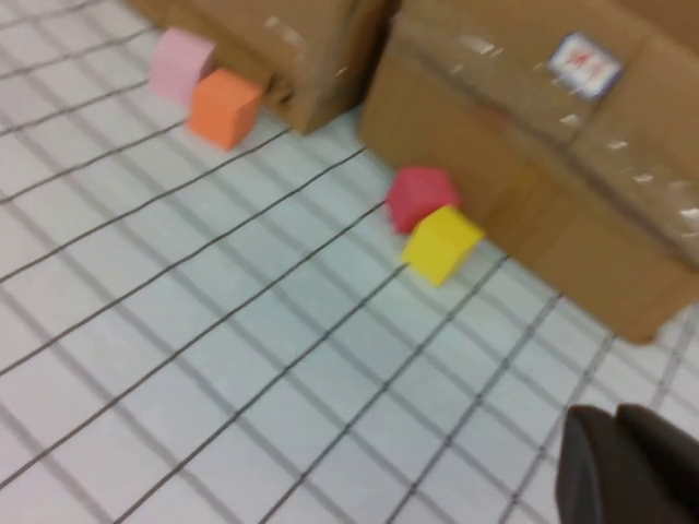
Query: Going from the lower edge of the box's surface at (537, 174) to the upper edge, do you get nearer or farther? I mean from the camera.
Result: Nearer
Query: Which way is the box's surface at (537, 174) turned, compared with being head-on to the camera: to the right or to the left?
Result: Left
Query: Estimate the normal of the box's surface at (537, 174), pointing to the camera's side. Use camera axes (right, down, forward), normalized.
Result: [-0.58, 0.56, -0.59]
